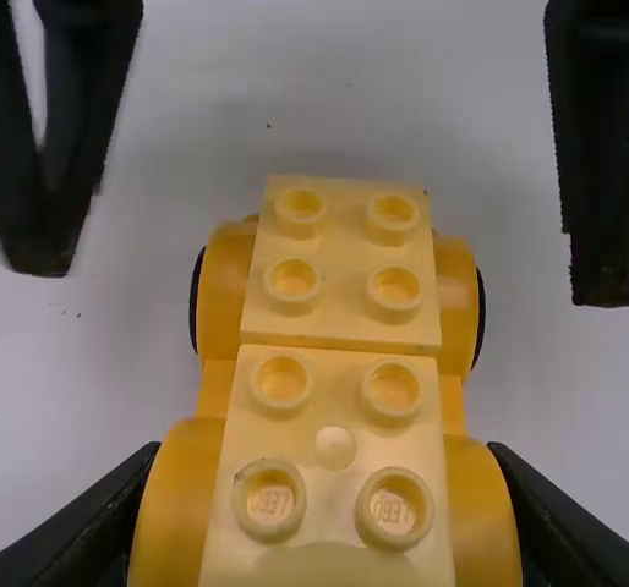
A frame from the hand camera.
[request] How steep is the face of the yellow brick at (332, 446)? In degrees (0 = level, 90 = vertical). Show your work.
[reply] Normal (right, down, forward): (0.03, -0.55, -0.83)
Up: (0.01, -0.58, -0.82)
Result: 2 degrees
